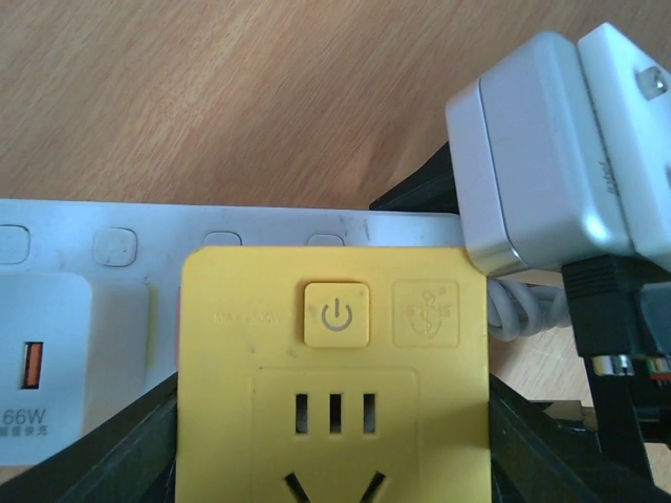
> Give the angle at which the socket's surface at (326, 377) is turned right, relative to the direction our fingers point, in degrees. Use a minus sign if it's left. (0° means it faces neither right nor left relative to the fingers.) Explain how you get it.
Normal (right, down, forward): x=0.06, y=-0.11, z=-0.99
Fingers: x=0.01, y=-0.44, z=0.90
Result: 4
